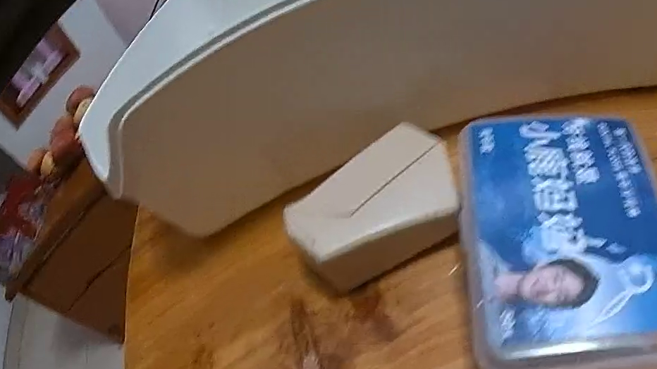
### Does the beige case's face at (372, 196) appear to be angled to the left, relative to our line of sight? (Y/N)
Y

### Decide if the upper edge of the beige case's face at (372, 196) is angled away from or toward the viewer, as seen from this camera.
Away.

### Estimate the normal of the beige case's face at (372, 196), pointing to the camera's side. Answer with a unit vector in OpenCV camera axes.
x=-0.30, y=-0.62, z=-0.72

